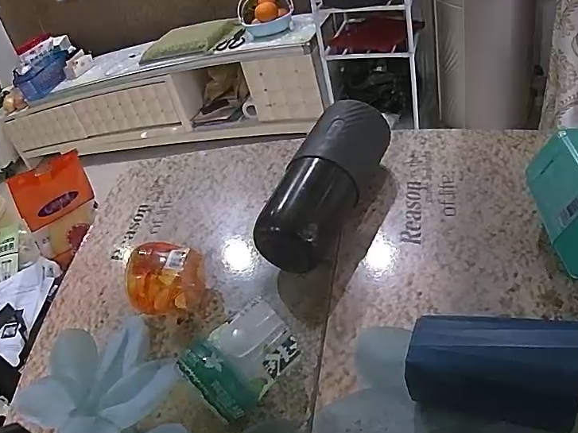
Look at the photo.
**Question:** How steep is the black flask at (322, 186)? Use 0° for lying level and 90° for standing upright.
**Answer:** 6°

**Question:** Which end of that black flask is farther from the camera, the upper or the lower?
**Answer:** upper

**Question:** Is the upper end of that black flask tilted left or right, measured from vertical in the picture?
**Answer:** right

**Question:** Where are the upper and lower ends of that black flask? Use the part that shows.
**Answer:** (375, 108) and (272, 266)

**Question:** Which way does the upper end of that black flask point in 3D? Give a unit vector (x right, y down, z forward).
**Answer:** x=0.48, y=-0.74, z=0.48

